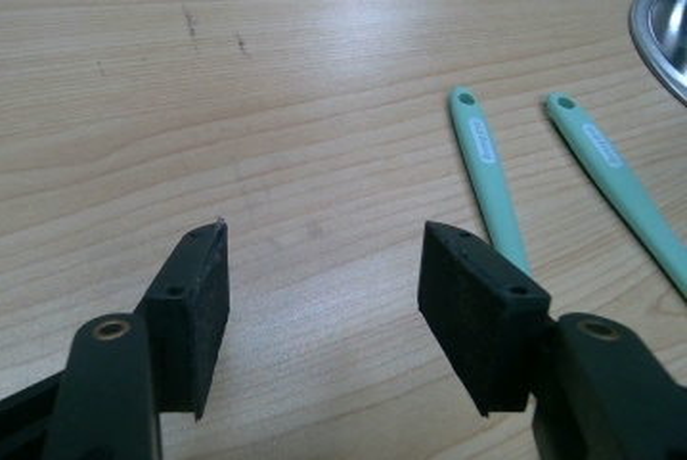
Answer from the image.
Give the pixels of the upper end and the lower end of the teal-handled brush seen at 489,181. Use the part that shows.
457,87 and 520,277
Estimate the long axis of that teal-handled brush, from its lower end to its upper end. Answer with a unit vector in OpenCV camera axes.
x=-0.13, y=-0.91, z=0.40
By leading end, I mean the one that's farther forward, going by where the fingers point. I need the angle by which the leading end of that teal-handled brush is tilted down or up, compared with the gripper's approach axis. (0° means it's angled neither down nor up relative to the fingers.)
Up by 47 degrees.
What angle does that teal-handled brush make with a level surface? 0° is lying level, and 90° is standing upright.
1 degree.
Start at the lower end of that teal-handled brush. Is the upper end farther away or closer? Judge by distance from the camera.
Farther away.
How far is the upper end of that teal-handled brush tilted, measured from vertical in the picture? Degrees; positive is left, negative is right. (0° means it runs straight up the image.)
18
